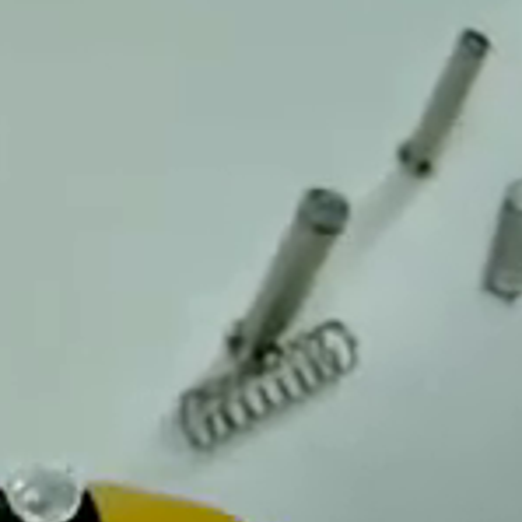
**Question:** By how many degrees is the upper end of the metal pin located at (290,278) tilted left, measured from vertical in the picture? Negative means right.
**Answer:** -28

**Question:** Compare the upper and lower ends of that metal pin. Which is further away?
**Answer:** the lower end

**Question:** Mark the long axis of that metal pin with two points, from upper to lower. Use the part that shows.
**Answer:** (333,190) and (242,364)

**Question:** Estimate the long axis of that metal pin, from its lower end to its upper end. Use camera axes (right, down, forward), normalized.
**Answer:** [0.28, -0.61, -0.74]

